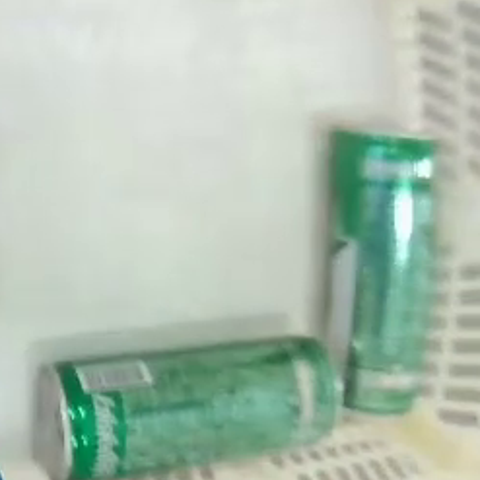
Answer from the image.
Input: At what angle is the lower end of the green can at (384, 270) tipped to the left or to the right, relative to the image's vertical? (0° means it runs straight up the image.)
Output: 0°
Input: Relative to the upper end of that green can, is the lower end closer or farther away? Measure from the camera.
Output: farther away
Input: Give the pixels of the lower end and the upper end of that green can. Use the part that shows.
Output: (376, 412) and (379, 129)
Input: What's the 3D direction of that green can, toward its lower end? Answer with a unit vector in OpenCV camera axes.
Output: x=0.04, y=0.98, z=0.17
